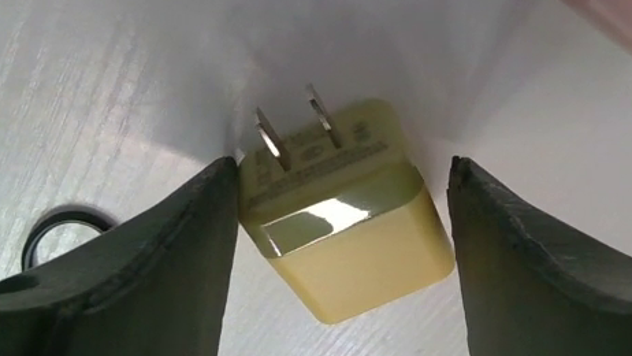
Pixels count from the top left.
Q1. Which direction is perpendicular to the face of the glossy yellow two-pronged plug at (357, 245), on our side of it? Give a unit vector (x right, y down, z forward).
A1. [0.08, 0.62, -0.78]

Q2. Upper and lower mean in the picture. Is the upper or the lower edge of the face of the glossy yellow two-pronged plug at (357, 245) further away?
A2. lower

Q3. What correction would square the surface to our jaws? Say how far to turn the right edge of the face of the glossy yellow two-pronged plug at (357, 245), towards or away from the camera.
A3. turn it towards the camera by 7 degrees

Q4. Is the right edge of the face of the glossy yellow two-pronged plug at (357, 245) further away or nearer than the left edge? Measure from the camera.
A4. further away

